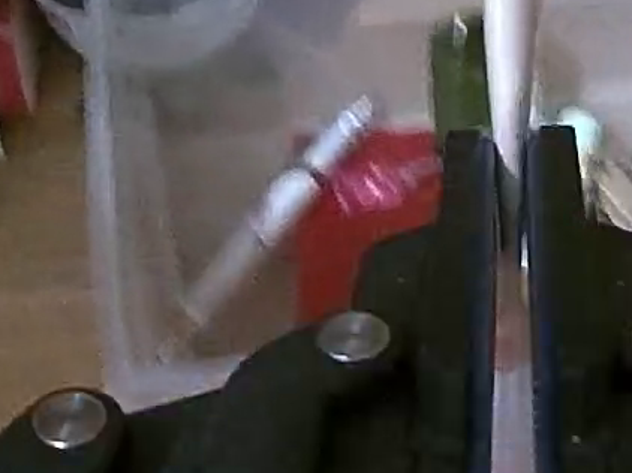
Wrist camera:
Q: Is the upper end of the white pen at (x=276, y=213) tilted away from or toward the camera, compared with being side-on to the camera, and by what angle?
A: Away by 43 degrees.
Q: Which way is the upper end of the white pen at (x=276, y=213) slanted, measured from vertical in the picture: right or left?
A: Right.
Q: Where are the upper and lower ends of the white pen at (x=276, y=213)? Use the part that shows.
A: (x=371, y=98) and (x=182, y=327)
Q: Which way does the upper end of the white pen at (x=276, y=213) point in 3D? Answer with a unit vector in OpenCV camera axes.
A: (0.45, -0.60, 0.66)
